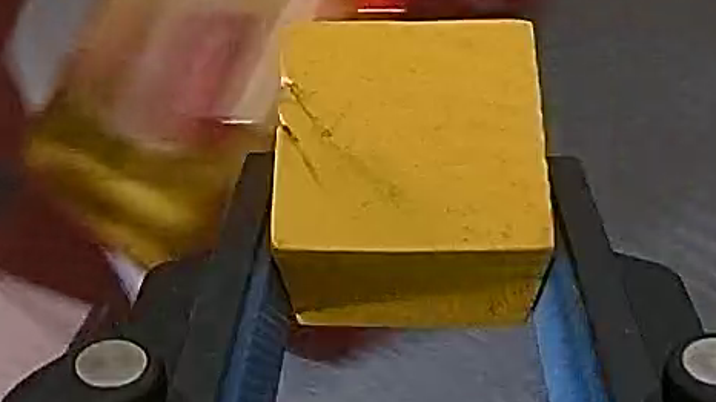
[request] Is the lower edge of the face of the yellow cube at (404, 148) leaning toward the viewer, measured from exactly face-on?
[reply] Yep.
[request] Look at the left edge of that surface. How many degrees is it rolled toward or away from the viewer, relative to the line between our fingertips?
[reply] Away by 3 deg.
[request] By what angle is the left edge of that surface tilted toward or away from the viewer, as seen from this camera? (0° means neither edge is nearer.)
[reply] Away by 2 deg.
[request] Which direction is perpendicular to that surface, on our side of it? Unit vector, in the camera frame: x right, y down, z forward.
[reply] (-0.08, -0.38, -0.92)
